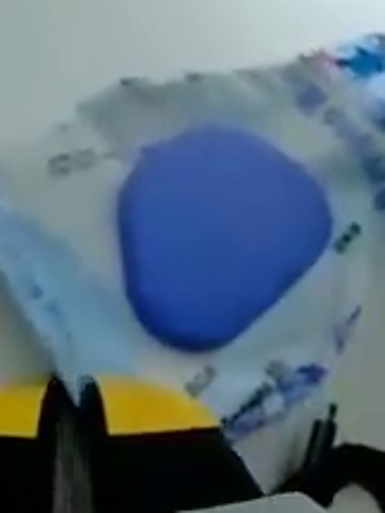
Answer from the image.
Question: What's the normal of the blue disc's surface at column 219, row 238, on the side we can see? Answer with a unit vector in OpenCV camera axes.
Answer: [0.55, -0.32, -0.77]

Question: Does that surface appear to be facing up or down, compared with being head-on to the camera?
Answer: Up.

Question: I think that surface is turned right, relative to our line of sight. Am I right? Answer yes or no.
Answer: Yes.

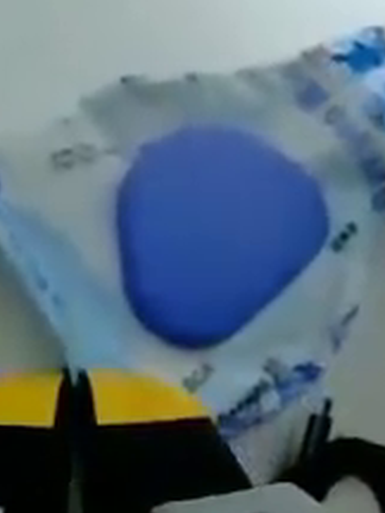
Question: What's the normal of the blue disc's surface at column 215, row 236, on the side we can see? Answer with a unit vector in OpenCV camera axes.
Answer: [0.59, -0.17, -0.79]

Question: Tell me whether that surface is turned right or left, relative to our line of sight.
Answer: Right.

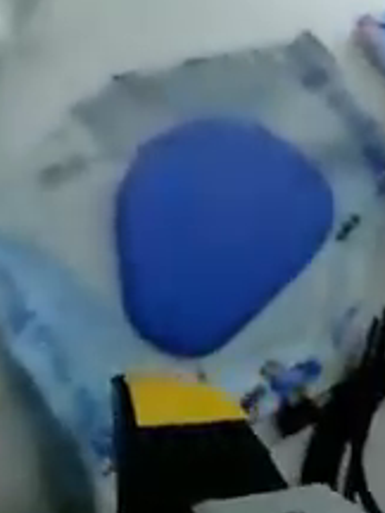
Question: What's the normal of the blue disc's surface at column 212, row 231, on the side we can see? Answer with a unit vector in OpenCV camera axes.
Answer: [0.51, -0.26, -0.82]

